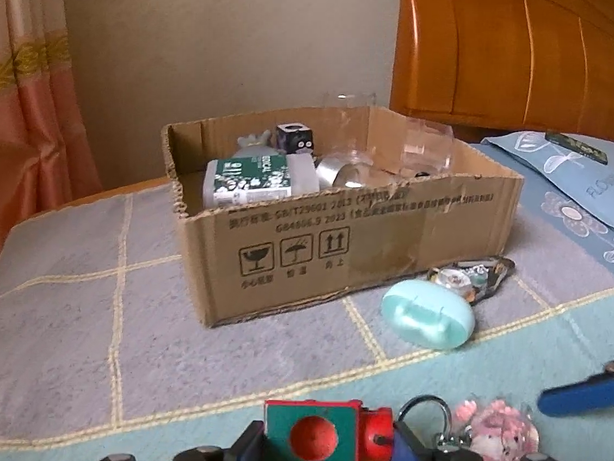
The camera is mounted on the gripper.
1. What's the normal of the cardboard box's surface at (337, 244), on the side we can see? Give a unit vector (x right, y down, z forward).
x=0.37, y=0.46, z=-0.80
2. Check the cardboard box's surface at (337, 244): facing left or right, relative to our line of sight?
right
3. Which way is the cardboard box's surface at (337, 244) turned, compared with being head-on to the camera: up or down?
down
